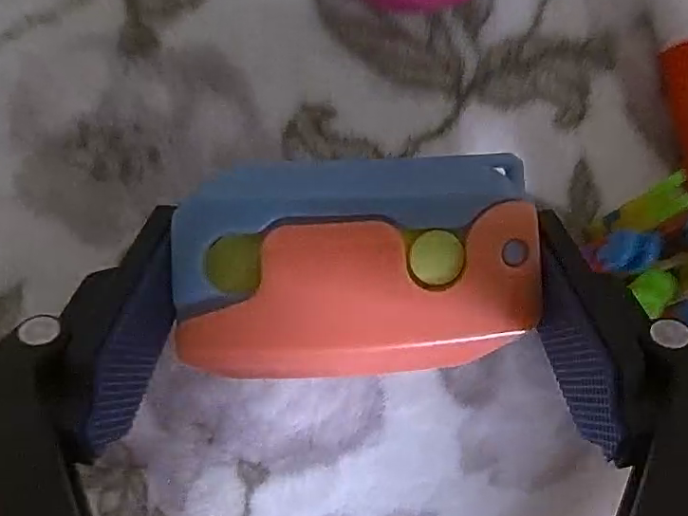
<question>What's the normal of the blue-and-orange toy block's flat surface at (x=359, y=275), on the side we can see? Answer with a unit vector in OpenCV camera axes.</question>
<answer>[0.00, 0.04, -1.00]</answer>
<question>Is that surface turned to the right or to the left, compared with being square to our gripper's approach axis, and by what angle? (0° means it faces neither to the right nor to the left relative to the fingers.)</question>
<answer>1 degree left.</answer>
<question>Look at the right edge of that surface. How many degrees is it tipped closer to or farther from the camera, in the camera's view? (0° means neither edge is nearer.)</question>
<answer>2 degrees farther.</answer>
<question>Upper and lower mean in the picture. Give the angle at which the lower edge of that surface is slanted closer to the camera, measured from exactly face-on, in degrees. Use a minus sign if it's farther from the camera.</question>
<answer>-4</answer>
